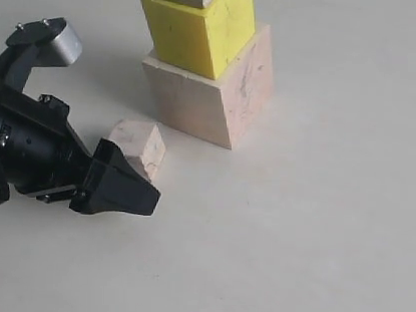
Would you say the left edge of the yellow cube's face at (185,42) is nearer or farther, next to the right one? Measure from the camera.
farther
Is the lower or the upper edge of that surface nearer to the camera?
upper
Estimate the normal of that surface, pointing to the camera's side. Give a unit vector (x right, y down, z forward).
x=-0.53, y=0.72, z=-0.44
